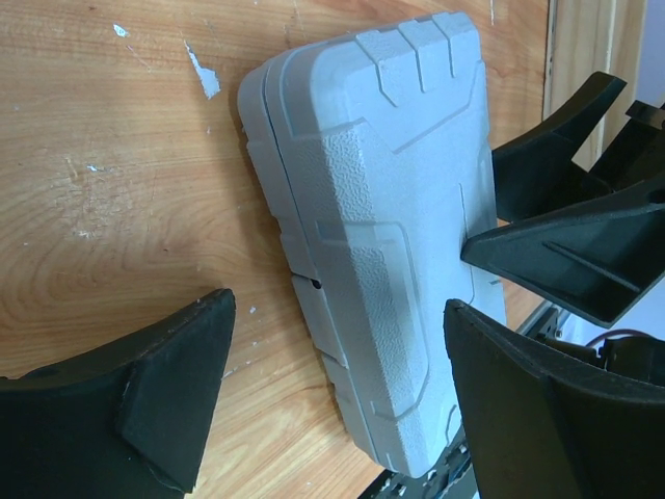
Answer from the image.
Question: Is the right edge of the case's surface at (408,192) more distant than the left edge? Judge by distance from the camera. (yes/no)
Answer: Yes.

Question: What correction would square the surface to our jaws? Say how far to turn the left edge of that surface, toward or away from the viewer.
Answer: Turn it away from the viewer by 49 deg.

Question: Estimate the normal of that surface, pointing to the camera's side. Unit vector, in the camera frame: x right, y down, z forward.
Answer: [0.73, 0.11, -0.67]

